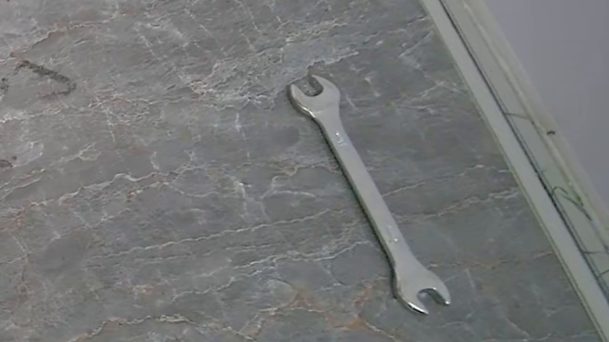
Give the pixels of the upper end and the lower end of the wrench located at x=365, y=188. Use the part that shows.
x=306, y=76 and x=430, y=312
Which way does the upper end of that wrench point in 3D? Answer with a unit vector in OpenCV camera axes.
x=-0.36, y=-0.88, z=0.31
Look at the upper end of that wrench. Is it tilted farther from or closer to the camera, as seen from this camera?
Farther
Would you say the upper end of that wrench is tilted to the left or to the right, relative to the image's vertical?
Left
